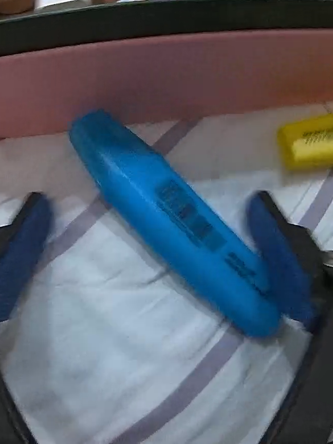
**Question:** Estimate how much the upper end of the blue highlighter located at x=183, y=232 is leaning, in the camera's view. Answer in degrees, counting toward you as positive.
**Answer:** -4

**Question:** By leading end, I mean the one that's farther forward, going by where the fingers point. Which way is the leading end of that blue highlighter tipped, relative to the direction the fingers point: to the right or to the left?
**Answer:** left

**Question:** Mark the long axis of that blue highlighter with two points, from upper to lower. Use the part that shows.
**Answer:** x=81, y=115 and x=289, y=340

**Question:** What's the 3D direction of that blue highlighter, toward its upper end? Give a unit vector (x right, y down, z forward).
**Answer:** [-0.66, -0.75, 0.12]

